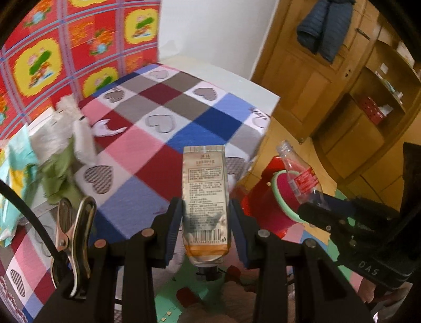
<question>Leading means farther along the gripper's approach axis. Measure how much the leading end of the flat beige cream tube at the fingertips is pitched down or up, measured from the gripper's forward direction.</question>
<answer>up by 43 degrees</answer>
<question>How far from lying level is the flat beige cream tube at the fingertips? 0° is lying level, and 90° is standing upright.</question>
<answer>2 degrees</answer>
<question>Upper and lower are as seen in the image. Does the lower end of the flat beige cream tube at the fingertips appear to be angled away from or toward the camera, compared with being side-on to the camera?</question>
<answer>toward</answer>
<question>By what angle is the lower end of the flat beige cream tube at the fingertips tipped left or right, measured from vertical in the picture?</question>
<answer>right by 1 degree</answer>
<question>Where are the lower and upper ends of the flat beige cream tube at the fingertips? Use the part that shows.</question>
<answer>[207, 267] and [204, 145]</answer>
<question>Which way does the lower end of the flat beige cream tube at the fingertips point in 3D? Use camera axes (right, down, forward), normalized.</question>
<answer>(0.04, 0.85, -0.52)</answer>
